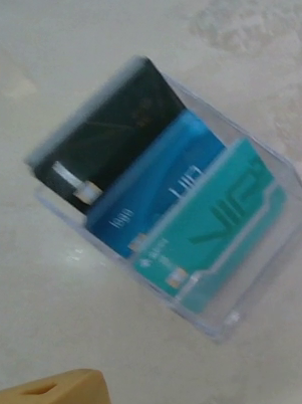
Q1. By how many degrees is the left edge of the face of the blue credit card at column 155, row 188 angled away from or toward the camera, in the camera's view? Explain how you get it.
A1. Normal (right, down, forward): (0.13, -0.01, -0.99)
Result: toward by 8 deg

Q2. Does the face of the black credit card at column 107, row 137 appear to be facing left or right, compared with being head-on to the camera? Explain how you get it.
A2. Normal (right, down, forward): (0.30, 0.18, -0.93)
Result: right

